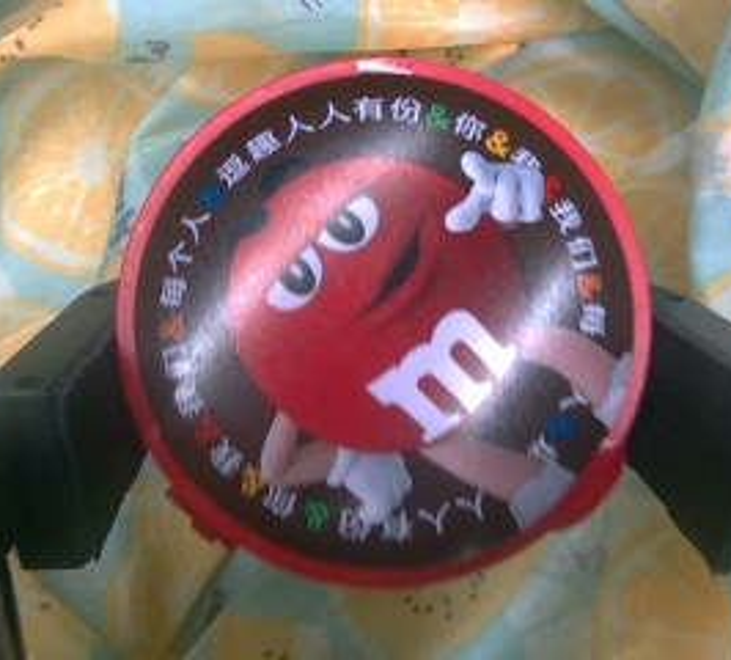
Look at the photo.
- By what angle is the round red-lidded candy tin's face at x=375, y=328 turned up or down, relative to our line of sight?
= 5 degrees up
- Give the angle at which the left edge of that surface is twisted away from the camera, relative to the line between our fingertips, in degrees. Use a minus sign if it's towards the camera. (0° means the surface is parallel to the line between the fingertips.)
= 1
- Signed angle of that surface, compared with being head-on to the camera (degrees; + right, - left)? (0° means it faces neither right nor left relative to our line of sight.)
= 2
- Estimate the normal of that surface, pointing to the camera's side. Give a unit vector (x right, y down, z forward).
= [0.02, -0.09, -1.00]
